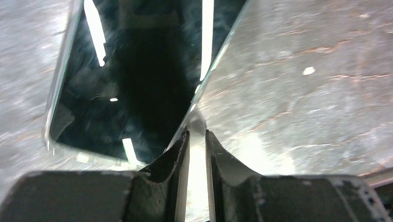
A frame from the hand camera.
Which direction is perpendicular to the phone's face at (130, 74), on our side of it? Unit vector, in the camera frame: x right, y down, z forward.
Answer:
(0.26, 0.44, -0.86)
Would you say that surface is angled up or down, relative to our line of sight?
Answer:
Down.
